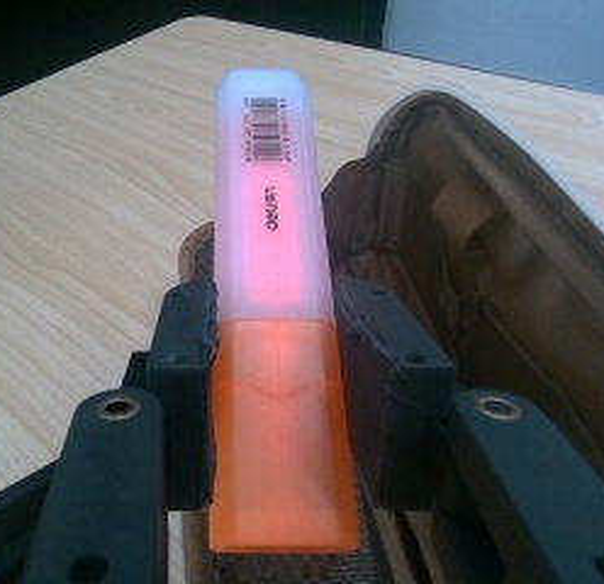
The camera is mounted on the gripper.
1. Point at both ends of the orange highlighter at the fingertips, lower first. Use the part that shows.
(285,553) and (264,67)
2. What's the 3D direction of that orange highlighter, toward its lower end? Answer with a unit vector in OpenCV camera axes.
x=0.06, y=0.88, z=-0.48
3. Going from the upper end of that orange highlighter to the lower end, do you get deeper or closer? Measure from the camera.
closer
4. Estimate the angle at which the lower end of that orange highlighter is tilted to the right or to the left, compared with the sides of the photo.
2 deg to the right
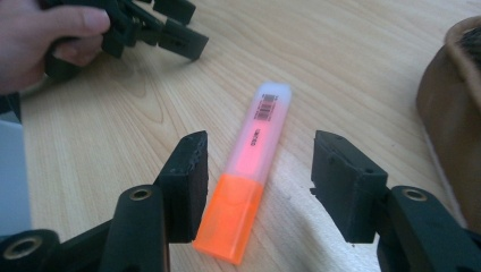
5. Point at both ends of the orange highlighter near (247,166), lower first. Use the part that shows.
(214,257) and (279,82)
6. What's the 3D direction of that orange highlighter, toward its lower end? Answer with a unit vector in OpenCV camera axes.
x=-0.33, y=0.78, z=-0.53
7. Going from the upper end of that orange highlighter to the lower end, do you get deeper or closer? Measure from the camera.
closer
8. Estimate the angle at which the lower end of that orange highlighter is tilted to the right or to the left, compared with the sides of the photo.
21 deg to the left
